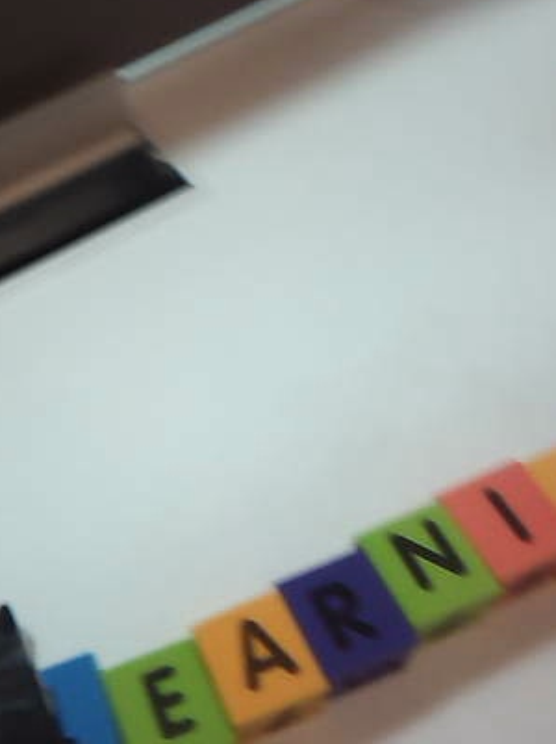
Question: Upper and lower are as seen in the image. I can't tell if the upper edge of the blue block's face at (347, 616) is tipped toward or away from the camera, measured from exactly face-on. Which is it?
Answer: away

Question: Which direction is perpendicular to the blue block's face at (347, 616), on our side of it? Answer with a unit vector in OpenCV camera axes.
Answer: [0.06, -0.53, -0.84]

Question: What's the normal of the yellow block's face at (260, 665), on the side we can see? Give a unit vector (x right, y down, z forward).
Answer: [0.07, -0.54, -0.84]

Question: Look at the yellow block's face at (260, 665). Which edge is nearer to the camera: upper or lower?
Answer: lower

